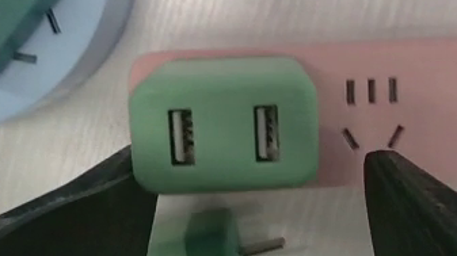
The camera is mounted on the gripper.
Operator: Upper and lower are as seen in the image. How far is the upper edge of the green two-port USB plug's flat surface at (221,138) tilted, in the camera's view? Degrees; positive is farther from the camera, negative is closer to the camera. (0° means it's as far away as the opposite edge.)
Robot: -13
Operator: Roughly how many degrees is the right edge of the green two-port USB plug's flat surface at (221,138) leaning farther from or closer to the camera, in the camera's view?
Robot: closer by 4°
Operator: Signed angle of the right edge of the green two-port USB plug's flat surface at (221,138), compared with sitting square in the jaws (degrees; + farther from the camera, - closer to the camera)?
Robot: 1
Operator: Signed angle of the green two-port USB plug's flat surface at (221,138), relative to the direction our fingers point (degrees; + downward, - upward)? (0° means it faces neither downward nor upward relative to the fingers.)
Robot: -43
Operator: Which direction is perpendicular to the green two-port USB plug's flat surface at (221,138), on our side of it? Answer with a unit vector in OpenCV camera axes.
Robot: x=-0.05, y=0.20, z=-0.98
